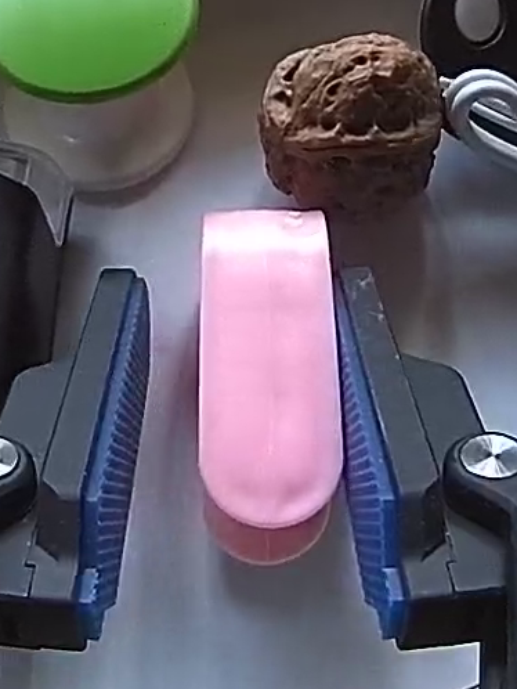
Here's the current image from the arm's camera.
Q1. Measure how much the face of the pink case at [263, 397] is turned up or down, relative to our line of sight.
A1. Up by 19°.

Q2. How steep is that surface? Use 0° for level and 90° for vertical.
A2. 6°.

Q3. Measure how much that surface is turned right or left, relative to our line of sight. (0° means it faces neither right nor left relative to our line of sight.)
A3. Right by 4°.

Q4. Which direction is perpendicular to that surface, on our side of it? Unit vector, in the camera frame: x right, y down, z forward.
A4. [0.06, -0.39, -0.92]

